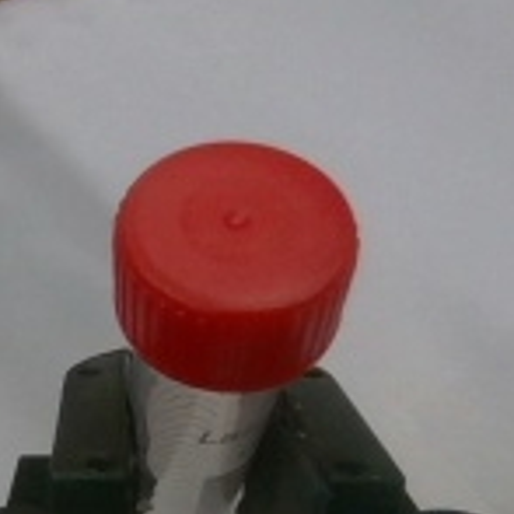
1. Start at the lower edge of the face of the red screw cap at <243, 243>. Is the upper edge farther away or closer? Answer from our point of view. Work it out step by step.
Normal (right, down, forward): (0.08, -0.69, -0.72)
Result: farther away
